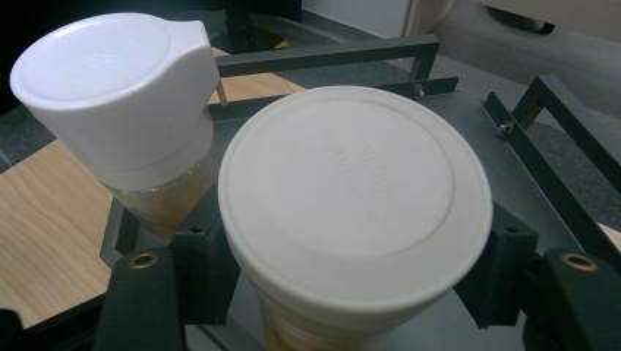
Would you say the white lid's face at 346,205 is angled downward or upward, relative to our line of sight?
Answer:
Up.
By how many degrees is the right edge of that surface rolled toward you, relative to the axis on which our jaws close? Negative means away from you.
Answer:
0
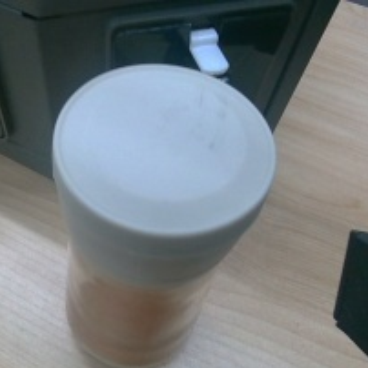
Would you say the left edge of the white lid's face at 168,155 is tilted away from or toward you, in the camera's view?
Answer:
Toward.
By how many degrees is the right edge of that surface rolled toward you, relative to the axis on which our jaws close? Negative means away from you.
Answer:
-2
